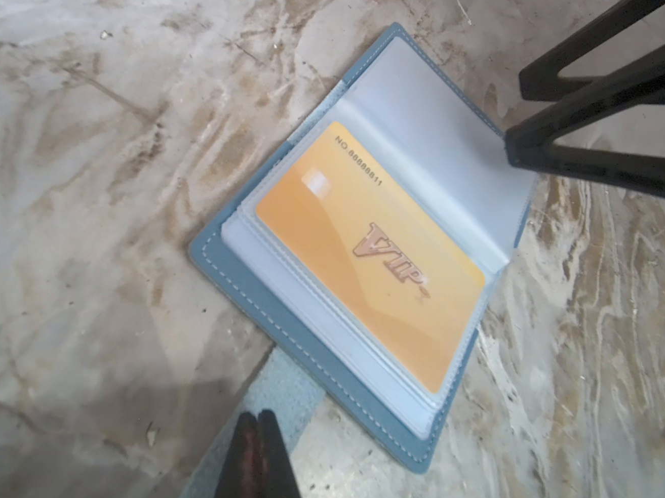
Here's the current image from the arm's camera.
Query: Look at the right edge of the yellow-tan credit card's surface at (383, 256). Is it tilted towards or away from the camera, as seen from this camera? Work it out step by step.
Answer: Normal (right, down, forward): (0.50, -0.26, -0.83)
Result: Away from the camera.
